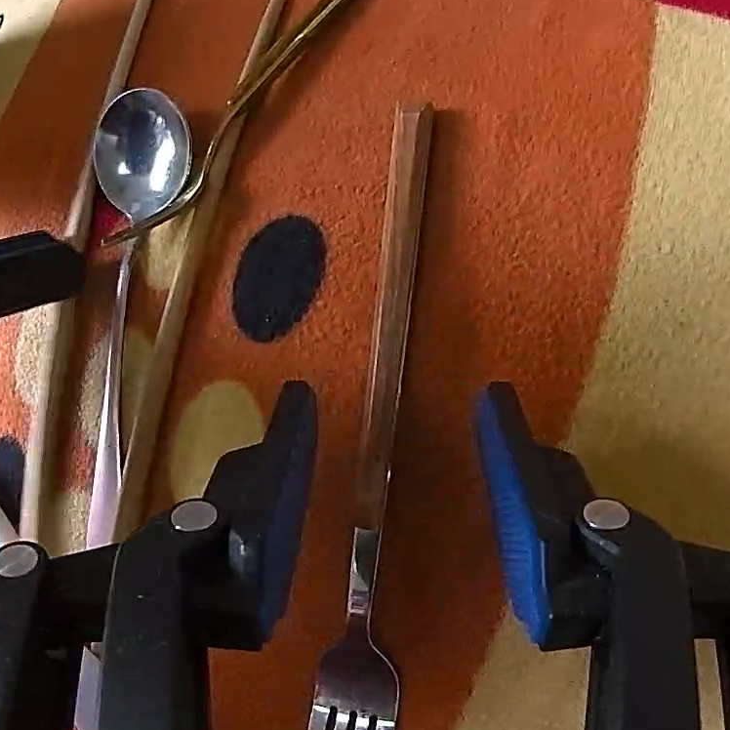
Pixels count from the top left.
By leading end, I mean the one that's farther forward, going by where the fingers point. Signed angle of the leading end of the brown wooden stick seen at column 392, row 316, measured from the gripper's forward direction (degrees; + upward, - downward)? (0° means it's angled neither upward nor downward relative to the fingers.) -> 59
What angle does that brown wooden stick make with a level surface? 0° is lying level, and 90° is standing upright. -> 1 degree
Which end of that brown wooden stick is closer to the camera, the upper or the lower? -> The lower end
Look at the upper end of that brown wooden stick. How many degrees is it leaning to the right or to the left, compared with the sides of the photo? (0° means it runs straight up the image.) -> 7 degrees to the right
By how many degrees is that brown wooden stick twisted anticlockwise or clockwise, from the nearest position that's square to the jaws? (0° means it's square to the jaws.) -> 7 degrees clockwise
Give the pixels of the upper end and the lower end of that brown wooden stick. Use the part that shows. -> column 416, row 102 and column 367, row 529
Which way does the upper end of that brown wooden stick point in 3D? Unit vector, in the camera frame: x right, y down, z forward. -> (0.12, -0.99, 0.08)
